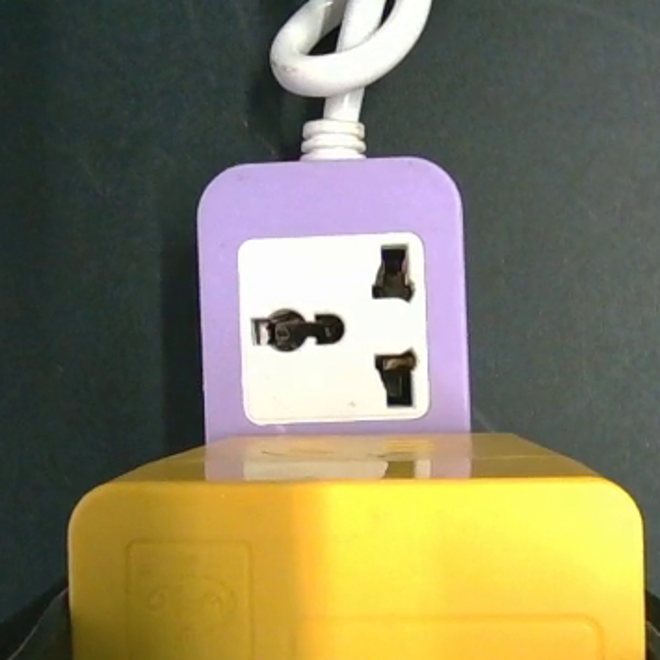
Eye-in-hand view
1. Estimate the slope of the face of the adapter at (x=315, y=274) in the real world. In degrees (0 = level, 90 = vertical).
1 degree
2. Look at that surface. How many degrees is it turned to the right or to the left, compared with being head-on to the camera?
6 degrees to the left
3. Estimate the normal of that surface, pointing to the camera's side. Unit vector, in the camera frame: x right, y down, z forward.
(-0.08, -0.05, -1.00)
